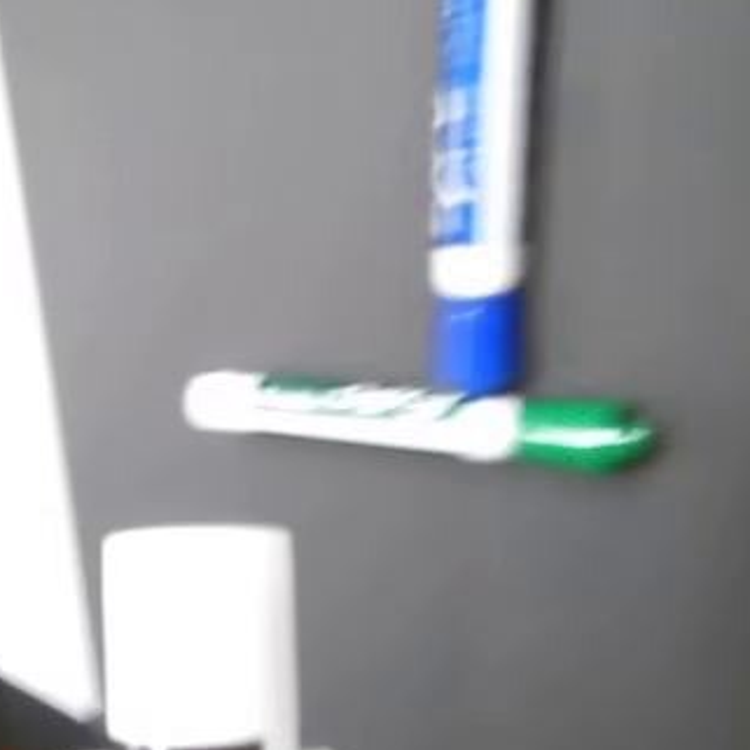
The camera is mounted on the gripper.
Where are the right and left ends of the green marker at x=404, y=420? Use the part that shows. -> x=659, y=447 and x=182, y=397
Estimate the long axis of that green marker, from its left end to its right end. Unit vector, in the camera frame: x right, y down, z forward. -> [0.88, 0.06, -0.48]
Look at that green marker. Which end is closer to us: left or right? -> right
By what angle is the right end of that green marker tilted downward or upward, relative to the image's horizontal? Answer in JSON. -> {"direction": "down", "degrees": 6}
